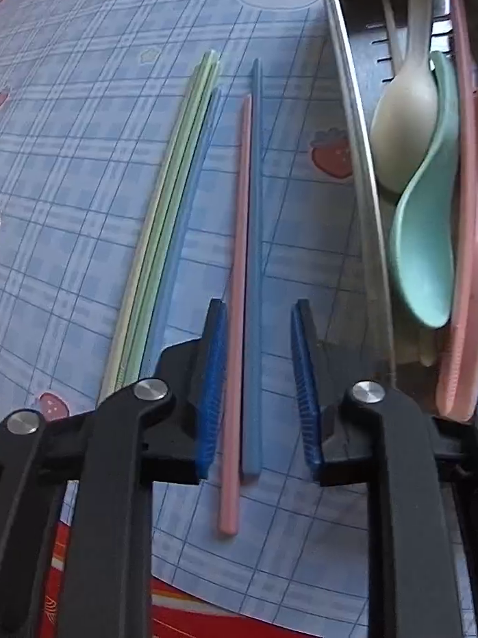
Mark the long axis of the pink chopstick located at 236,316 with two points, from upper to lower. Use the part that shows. 248,94 and 228,535
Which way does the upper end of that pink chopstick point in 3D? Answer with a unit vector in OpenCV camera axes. [0.05, -0.98, 0.18]
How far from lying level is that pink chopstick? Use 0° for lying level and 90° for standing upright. 1°
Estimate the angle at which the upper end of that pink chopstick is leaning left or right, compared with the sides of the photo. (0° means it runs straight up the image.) 3° right
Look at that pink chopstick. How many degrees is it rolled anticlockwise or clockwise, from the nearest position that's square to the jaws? 2° clockwise
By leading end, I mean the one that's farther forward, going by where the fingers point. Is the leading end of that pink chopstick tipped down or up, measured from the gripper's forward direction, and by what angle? 49° up
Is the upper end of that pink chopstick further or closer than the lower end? Further
